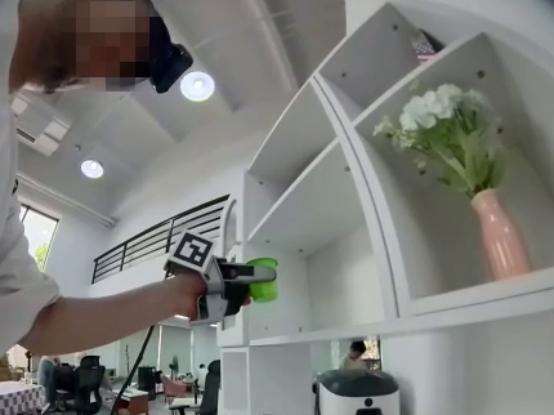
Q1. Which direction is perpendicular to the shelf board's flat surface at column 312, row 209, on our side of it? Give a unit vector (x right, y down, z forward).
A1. x=0.04, y=0.75, z=-0.66

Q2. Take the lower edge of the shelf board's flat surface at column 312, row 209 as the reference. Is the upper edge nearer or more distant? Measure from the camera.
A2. Nearer

